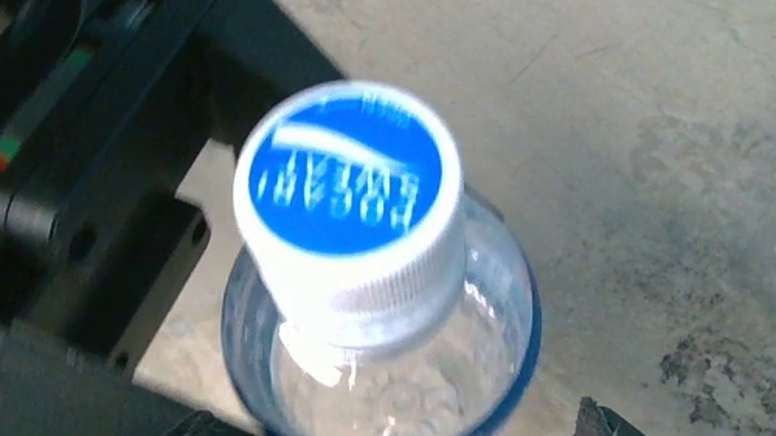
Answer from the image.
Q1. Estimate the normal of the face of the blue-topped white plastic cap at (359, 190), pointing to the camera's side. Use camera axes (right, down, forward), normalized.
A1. x=0.02, y=-0.44, z=-0.90

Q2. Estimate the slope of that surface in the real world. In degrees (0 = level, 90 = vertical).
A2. 6 deg

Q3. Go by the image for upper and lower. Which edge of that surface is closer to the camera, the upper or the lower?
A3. Lower

